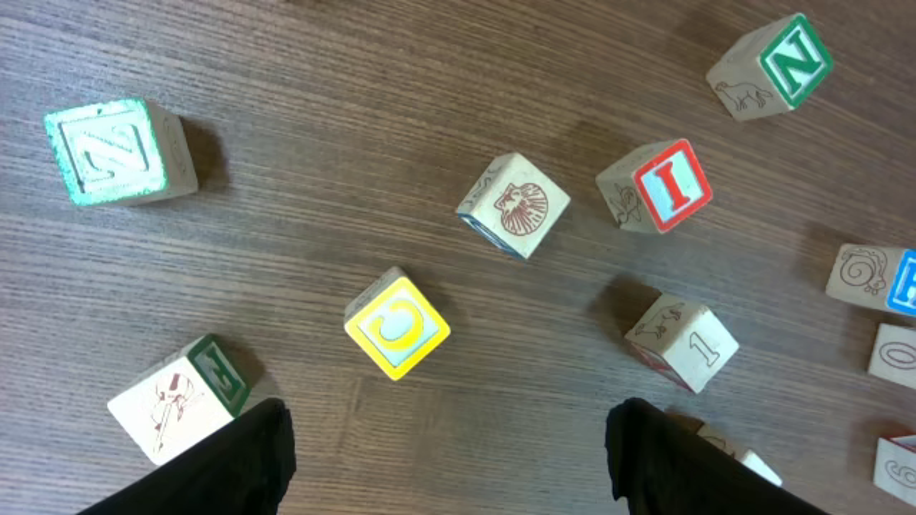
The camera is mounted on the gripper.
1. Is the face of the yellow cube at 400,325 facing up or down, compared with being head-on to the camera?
down
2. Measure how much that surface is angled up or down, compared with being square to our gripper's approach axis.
18° up
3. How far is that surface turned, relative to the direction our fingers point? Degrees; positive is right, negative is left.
13
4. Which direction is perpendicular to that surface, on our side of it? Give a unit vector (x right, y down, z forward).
(0.22, 0.14, -0.97)
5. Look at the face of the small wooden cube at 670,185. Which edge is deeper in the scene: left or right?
right
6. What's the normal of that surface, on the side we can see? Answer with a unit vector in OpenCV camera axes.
(0.19, 0.12, -0.97)
